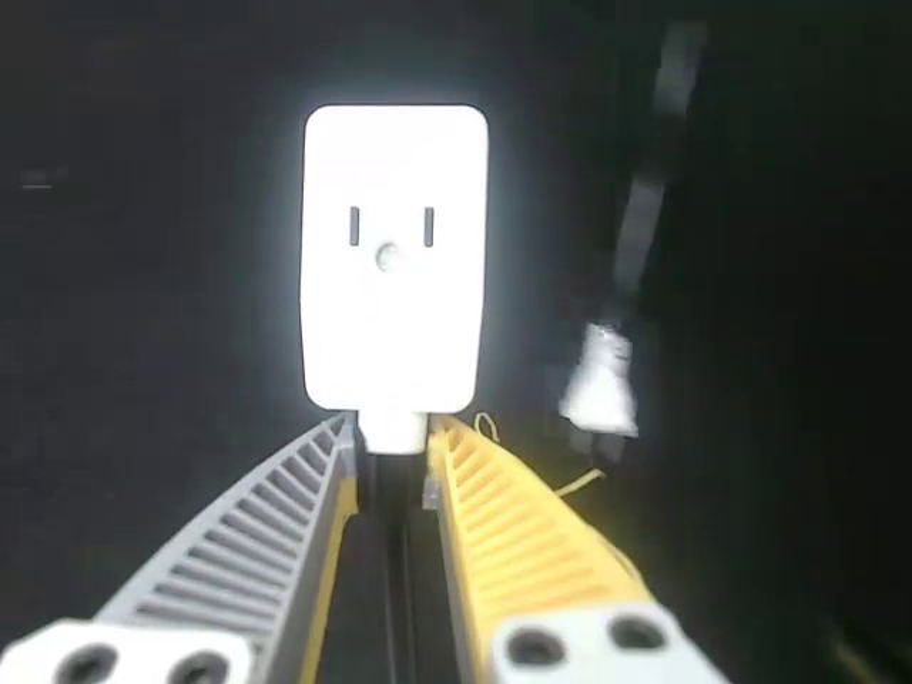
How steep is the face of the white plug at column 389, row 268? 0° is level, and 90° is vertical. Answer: 5 degrees
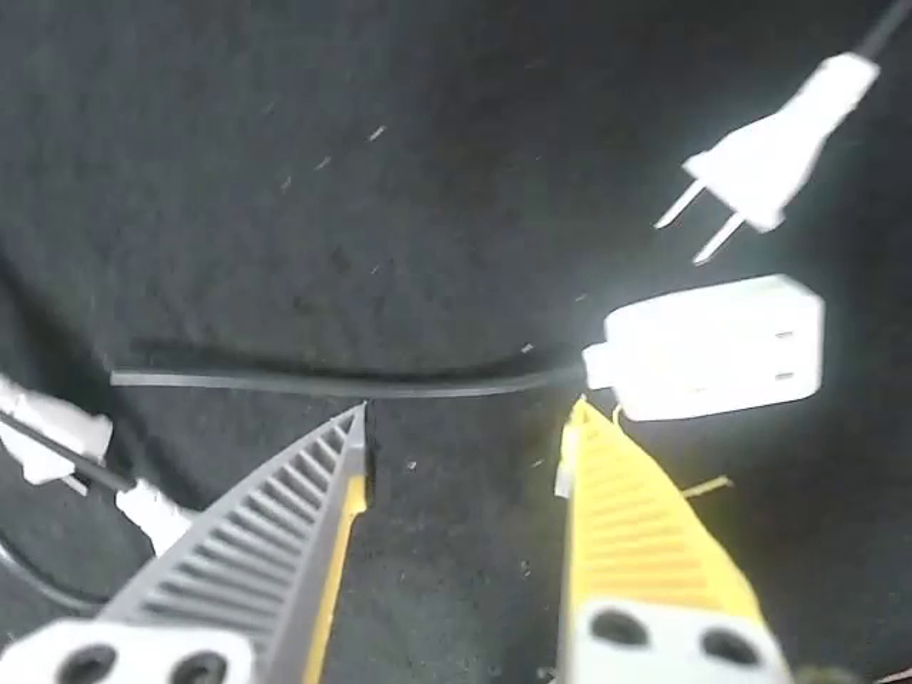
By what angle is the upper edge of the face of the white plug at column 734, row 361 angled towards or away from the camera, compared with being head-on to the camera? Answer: Towards by 25 degrees
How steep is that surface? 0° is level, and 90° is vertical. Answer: 6 degrees
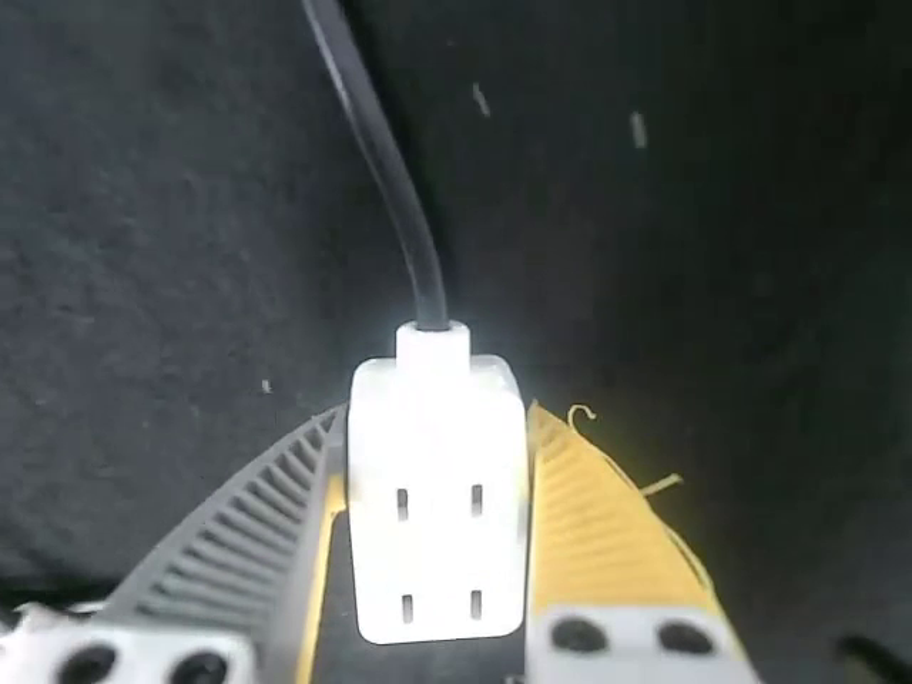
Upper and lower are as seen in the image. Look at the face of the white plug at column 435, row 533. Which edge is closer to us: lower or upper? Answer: Upper
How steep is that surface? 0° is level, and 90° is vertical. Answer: 24 degrees
